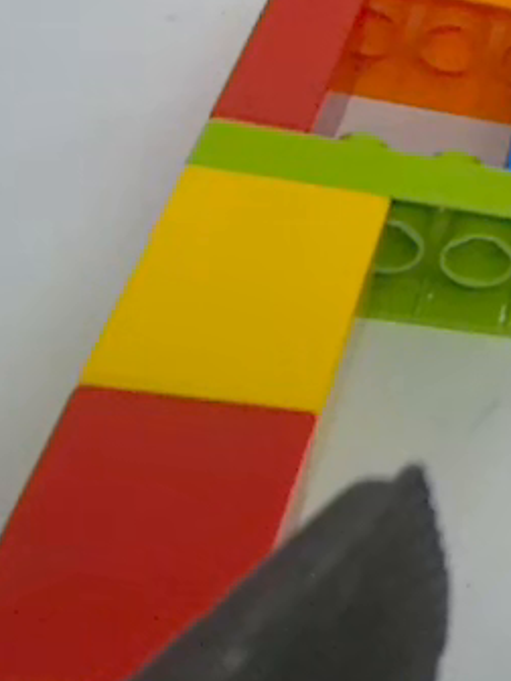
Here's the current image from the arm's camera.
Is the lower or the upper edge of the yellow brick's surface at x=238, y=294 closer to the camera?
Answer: Lower
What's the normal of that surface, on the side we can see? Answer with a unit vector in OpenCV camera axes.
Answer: (0.04, -0.57, -0.82)
